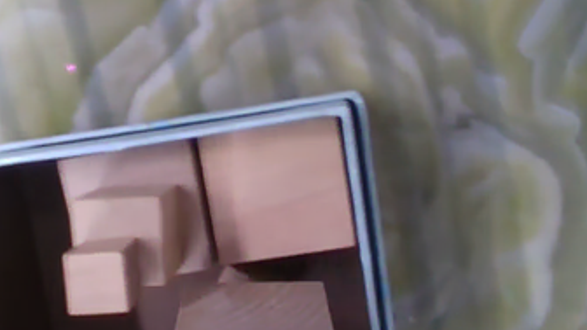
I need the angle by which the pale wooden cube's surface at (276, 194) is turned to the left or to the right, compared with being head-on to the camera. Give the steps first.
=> Normal (right, down, forward): x=-0.08, y=0.16, z=-0.98
Result: Left by 6 deg.
